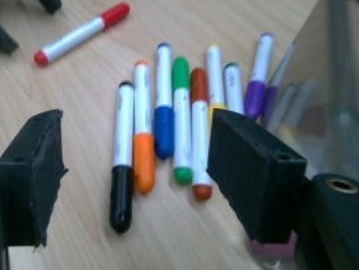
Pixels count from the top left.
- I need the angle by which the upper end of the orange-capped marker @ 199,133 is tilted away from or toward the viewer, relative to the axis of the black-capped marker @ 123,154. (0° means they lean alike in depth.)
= Away by 1°
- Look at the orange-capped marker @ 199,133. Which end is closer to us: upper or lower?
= Lower
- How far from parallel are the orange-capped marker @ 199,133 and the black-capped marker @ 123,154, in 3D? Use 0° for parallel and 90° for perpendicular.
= 7°
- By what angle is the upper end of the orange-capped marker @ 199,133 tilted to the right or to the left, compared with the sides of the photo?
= Left by 1°
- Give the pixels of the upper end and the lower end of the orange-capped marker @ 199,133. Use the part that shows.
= 199,67 and 200,201
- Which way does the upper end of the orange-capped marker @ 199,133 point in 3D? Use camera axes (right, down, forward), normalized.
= x=0.04, y=-0.84, z=0.54
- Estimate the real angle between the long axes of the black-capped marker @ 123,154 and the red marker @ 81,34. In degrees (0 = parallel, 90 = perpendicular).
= 41°
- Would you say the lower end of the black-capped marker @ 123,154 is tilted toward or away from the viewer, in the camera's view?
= Toward
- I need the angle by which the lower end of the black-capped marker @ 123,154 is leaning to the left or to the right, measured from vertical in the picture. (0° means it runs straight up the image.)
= Left by 2°
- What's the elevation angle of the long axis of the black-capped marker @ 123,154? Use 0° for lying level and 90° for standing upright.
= 1°
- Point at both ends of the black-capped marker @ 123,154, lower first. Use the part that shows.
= 120,233 and 125,82
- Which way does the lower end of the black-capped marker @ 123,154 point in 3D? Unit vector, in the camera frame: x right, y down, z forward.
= x=0.08, y=0.84, z=-0.53
